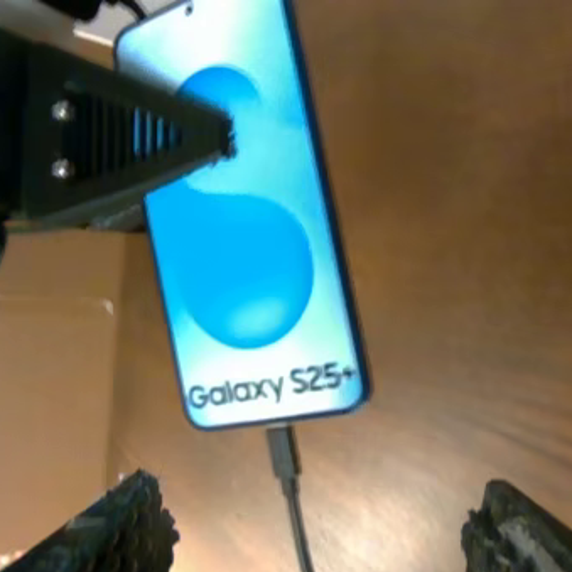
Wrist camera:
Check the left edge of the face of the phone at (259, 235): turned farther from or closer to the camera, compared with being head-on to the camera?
Farther.
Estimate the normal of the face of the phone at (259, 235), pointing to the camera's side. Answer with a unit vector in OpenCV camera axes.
[-0.44, 0.03, -0.90]
